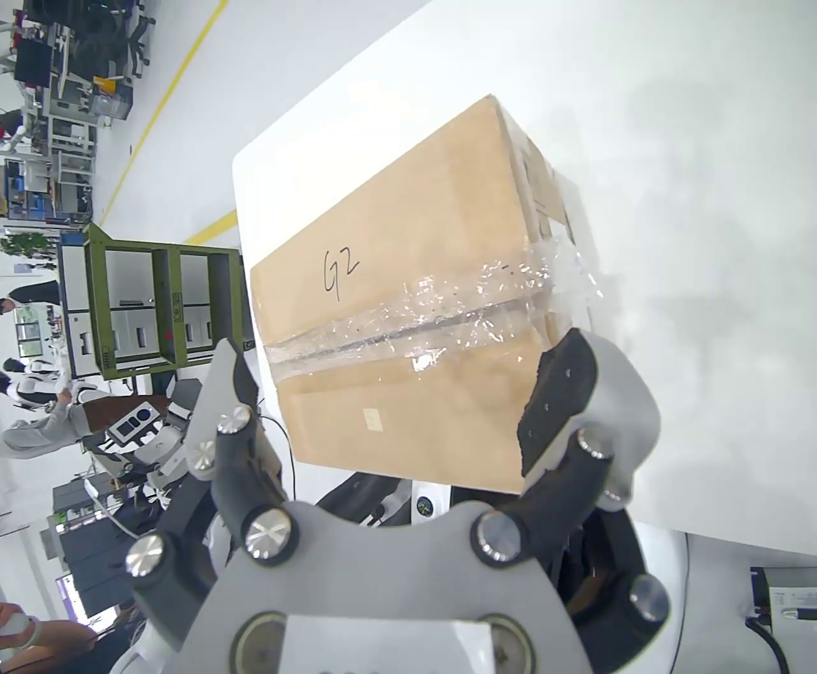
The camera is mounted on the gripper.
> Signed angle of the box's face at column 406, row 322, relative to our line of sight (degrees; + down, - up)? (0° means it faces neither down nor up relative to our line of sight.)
10
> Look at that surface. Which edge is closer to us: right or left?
right
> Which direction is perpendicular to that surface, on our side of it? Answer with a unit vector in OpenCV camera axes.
x=-0.59, y=0.18, z=-0.78
